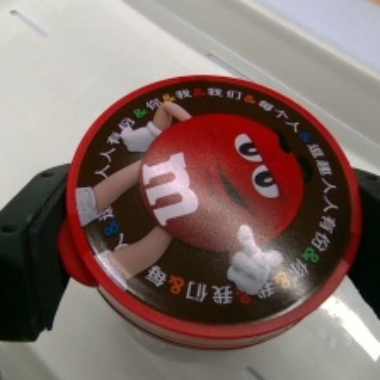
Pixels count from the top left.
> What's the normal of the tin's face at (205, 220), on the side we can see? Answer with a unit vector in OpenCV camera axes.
[0.06, -0.42, -0.90]
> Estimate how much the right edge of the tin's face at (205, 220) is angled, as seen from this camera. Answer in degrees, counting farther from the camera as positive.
6
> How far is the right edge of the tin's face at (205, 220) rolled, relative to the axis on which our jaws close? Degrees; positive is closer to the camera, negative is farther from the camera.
-1
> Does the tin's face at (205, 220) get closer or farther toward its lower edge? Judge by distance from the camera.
closer
